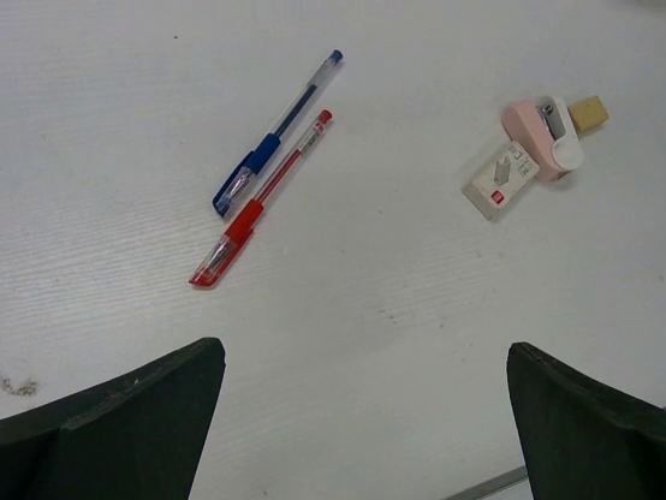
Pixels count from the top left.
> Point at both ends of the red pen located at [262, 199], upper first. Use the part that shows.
[328, 110] and [197, 287]
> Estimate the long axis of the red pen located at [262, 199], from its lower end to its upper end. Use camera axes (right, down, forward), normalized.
(0.52, -0.79, 0.32)
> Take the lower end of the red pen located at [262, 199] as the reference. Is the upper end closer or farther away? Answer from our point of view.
Farther away
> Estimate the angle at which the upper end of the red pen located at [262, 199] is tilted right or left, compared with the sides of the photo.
Right by 36°
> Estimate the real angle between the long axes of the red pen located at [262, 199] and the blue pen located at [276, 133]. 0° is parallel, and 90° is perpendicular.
1°
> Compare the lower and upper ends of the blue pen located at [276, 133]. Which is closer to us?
Lower
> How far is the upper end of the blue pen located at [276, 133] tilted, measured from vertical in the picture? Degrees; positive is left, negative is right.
-38
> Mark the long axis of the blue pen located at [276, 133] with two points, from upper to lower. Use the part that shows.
[340, 51] and [216, 212]
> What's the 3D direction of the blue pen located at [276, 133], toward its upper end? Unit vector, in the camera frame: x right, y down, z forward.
(0.51, -0.79, 0.35)
